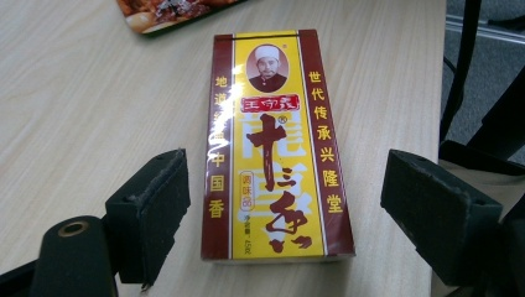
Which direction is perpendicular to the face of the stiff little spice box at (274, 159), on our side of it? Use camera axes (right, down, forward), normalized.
(-0.04, -0.43, -0.90)
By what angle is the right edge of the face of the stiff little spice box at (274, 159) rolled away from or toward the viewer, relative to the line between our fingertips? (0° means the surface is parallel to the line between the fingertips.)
2° toward the viewer
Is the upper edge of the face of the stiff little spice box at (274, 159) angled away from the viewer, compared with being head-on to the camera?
yes
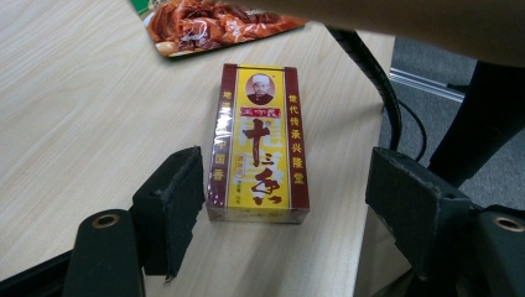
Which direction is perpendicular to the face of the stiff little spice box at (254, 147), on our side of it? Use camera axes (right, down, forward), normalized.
(0.07, -0.55, -0.83)
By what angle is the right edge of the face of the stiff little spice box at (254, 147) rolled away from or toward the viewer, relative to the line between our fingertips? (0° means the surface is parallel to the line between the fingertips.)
4° away from the viewer
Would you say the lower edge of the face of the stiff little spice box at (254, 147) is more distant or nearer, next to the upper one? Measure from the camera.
nearer
